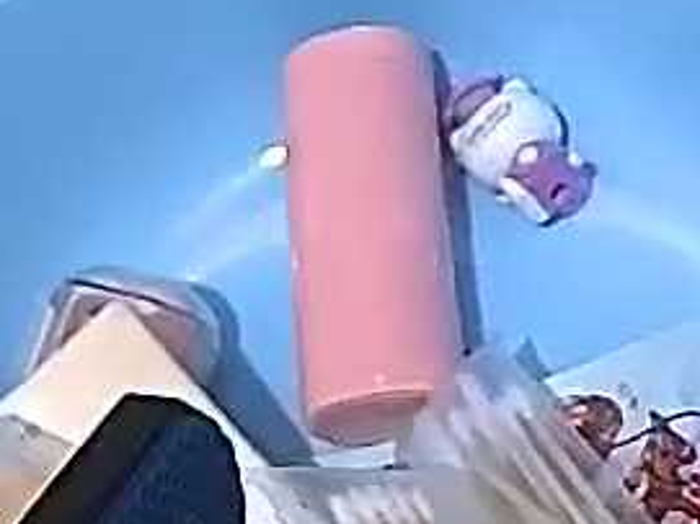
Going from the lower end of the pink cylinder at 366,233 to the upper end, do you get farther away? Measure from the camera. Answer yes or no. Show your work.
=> Ends: upper 352,27; lower 387,439
Axis, lower to upper (right, down, forward): x=-0.06, y=-0.90, z=0.44
Result: Yes.
